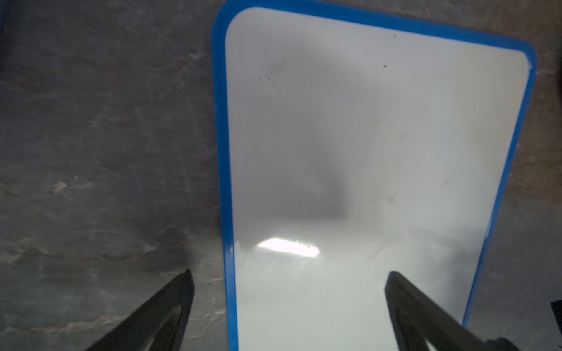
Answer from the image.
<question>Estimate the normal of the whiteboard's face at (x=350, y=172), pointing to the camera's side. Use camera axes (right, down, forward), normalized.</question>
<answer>(0.24, 0.24, -0.94)</answer>
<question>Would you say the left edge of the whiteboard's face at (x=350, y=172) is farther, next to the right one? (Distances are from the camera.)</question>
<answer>No</answer>
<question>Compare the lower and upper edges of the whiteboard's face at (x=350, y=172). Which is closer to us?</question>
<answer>Upper</answer>
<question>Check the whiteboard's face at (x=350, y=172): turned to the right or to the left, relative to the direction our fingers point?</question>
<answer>Right</answer>
